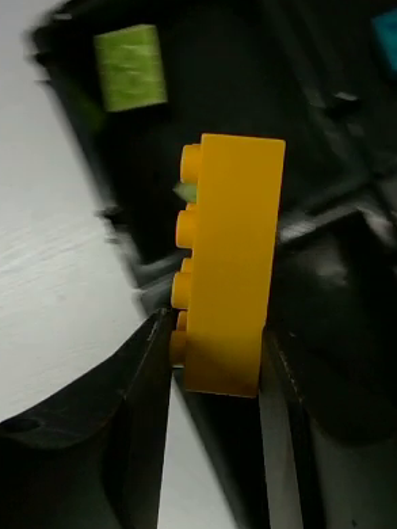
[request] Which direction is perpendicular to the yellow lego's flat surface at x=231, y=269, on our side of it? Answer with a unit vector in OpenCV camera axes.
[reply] [-0.09, 0.19, -0.98]
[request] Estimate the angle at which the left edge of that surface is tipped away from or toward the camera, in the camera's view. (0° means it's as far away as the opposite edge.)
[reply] 2 degrees away
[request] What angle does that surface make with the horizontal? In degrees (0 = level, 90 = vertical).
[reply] 13 degrees
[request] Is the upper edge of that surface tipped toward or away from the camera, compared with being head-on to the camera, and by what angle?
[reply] 11 degrees toward
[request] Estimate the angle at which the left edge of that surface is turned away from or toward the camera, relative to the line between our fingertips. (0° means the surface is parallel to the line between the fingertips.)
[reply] 3 degrees away
